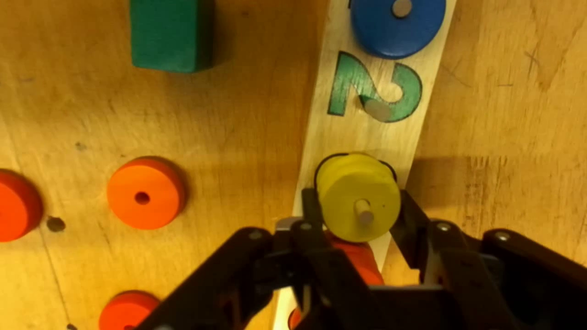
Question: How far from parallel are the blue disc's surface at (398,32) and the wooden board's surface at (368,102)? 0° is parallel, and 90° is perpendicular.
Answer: 3°

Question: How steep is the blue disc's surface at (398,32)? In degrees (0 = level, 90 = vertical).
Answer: 4°

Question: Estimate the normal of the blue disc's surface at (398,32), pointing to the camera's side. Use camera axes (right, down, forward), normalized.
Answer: [-0.01, 0.28, -0.96]

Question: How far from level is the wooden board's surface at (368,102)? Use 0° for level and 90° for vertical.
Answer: 1°

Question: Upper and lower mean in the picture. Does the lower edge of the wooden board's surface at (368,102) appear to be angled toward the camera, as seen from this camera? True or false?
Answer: false

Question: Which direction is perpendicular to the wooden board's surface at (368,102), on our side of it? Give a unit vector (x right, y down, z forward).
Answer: [0.02, 0.32, -0.95]

